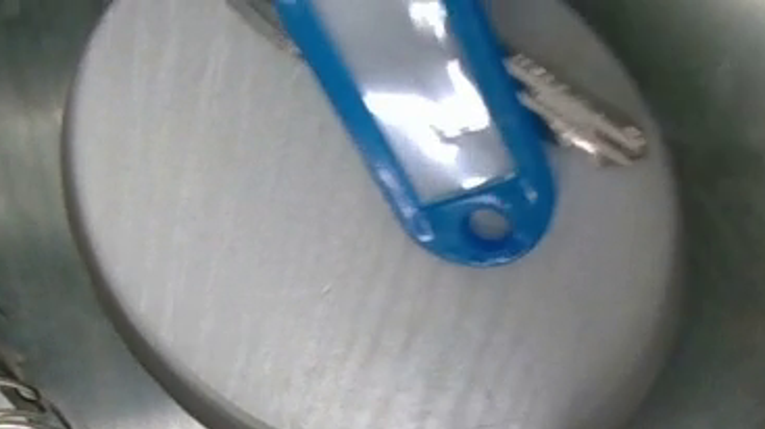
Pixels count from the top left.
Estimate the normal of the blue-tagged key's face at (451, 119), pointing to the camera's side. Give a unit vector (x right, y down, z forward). [-0.19, 0.48, -0.86]
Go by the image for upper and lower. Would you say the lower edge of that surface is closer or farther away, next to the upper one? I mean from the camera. farther away
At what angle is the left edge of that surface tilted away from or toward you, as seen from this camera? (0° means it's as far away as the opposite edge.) 9° away
